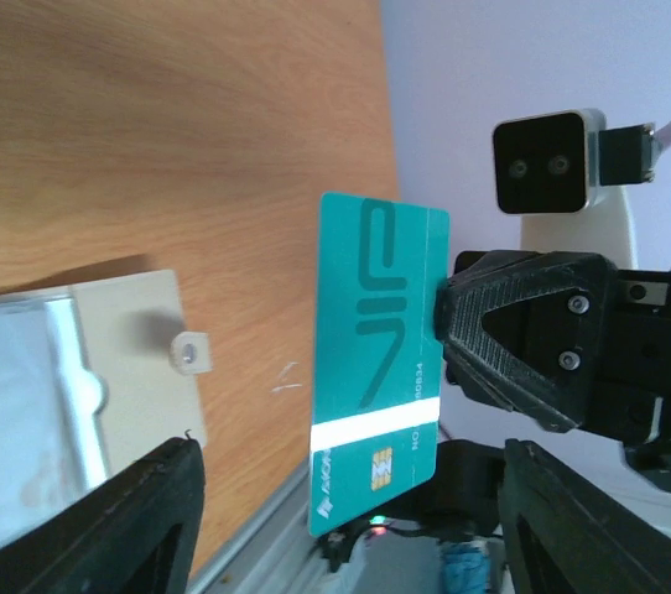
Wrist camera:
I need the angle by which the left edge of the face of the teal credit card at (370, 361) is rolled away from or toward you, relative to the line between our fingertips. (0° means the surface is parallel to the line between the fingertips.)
43° toward
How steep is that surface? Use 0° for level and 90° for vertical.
25°
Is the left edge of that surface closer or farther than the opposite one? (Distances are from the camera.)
closer
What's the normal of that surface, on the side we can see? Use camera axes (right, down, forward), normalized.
(0.65, 0.07, -0.76)
